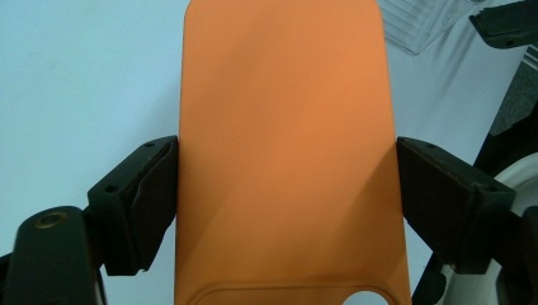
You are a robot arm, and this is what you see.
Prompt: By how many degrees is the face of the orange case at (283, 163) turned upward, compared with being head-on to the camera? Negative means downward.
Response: 8

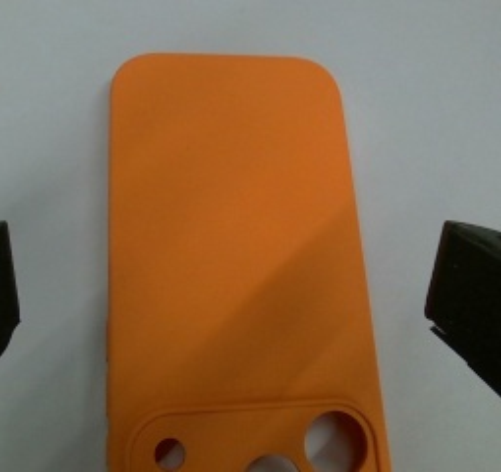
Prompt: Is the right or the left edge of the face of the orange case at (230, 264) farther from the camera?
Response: The right edge.

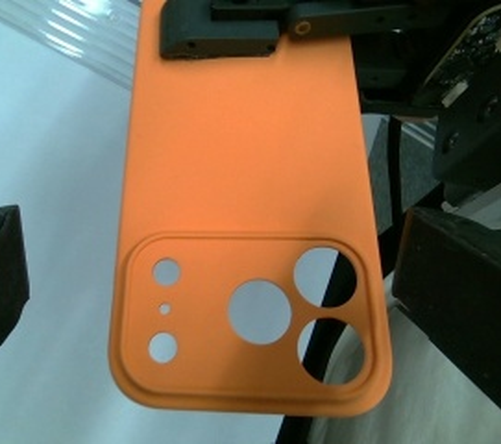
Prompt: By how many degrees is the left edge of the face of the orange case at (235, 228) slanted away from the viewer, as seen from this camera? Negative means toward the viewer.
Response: -3

